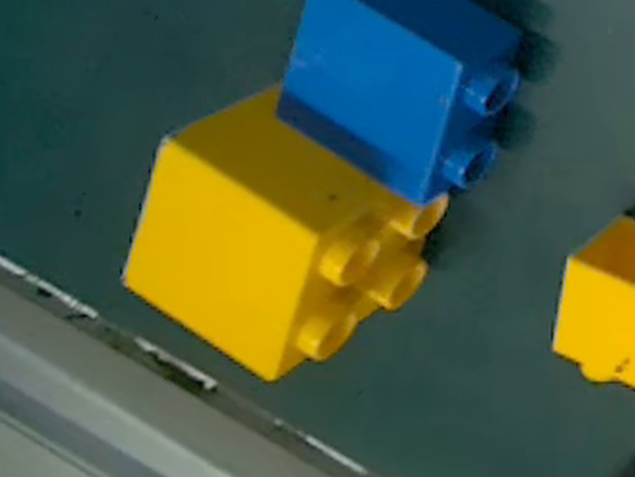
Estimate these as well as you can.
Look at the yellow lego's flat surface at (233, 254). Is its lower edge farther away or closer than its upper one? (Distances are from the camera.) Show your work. Normal (right, down, forward): [-0.70, 0.36, -0.62]
Result: Farther away
